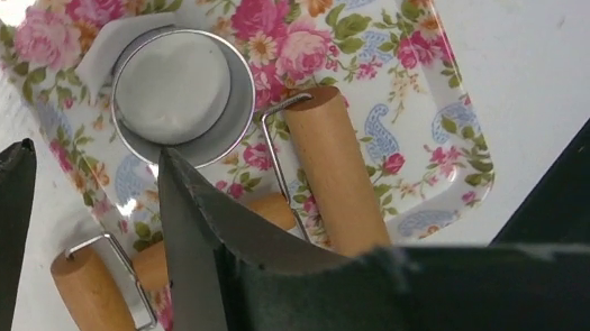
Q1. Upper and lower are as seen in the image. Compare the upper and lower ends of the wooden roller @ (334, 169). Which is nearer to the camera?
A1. The upper end

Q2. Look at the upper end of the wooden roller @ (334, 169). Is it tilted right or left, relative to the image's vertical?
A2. Left

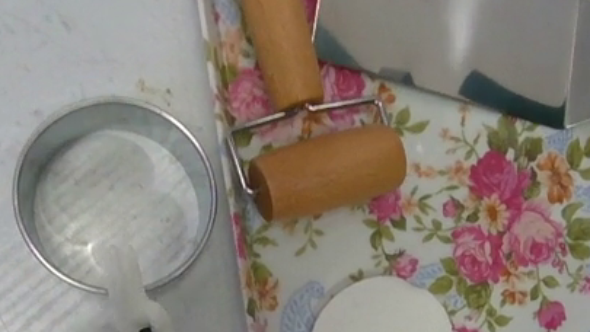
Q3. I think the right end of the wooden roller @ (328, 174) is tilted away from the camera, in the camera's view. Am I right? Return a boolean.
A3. True

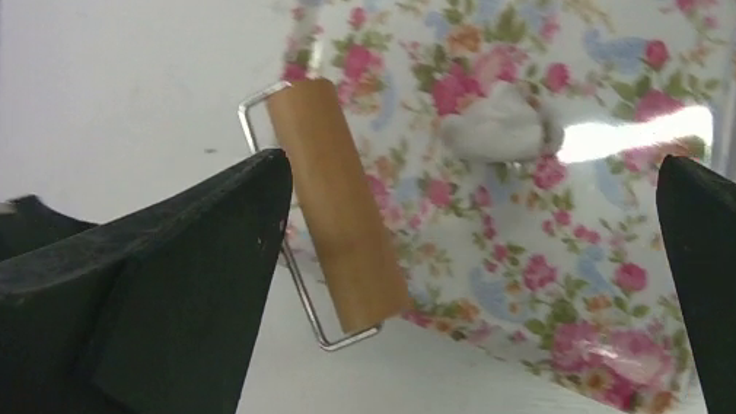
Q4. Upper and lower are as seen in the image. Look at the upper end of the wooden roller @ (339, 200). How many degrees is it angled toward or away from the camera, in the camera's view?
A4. Away from the camera by 6 degrees

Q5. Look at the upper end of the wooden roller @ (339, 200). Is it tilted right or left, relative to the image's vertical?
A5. Left

